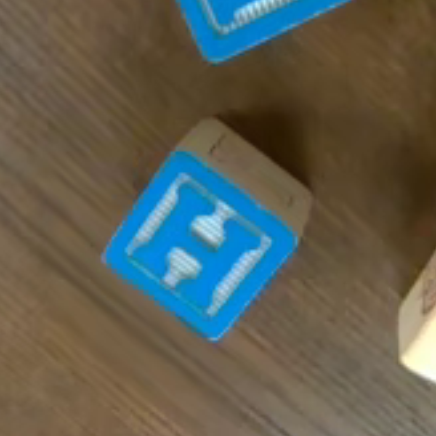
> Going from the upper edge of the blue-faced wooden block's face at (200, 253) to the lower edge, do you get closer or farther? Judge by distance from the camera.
Farther
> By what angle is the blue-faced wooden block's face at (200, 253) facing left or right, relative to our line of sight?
Left by 8 deg
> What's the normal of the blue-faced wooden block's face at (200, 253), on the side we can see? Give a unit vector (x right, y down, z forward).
x=-0.11, y=0.35, z=-0.93
